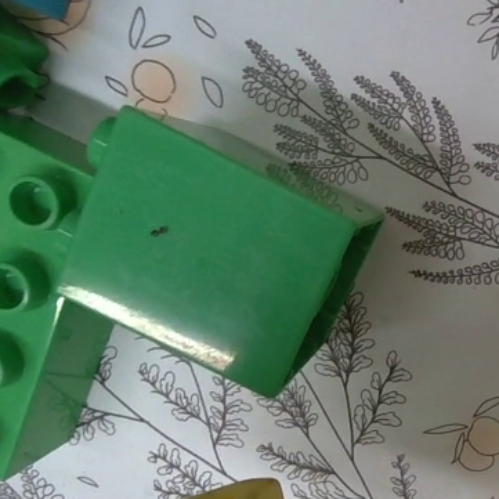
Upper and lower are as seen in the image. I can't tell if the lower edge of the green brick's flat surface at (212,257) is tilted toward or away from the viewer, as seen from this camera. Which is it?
away from the viewer
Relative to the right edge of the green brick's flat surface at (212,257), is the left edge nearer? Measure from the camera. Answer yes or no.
no
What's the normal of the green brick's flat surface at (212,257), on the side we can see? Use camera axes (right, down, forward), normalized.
[-0.32, 0.13, -0.94]
